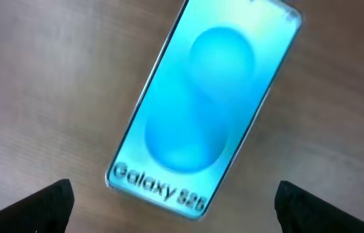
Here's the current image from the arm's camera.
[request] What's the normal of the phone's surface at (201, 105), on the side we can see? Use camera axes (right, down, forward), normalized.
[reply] x=0.09, y=0.12, z=-0.99
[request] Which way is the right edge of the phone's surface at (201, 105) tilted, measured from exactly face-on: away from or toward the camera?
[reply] away
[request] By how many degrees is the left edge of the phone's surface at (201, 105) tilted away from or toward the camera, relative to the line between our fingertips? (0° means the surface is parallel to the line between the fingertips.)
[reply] toward by 4°
